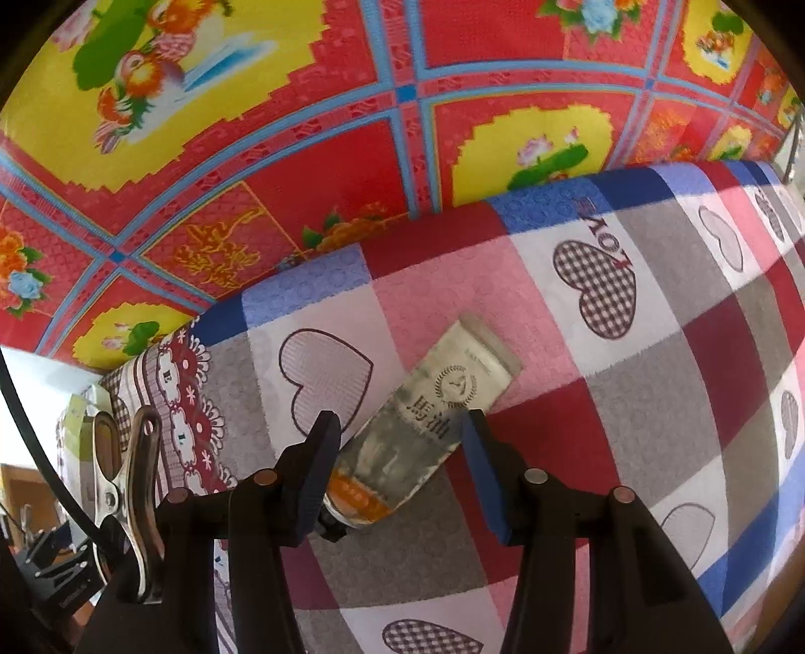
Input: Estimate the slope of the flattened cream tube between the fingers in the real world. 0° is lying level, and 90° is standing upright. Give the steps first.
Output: Ends: lower (333,518); upper (491,329)
Axis, upper to lower (right, down, forward): (-0.64, 0.73, -0.23)
Up: (-0.16, -0.29, -0.94)
Result: 6 deg.
